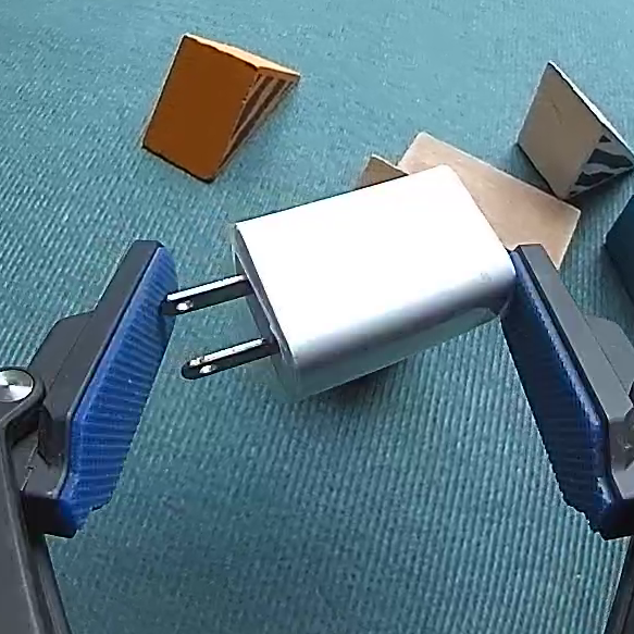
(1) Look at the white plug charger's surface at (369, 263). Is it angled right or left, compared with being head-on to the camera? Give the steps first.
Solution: Normal (right, down, forward): (0.07, -0.40, -0.91)
Result: right
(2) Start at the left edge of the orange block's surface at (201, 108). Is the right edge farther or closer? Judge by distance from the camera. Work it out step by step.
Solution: Normal (right, down, forward): (-0.26, 0.26, -0.93)
Result: closer
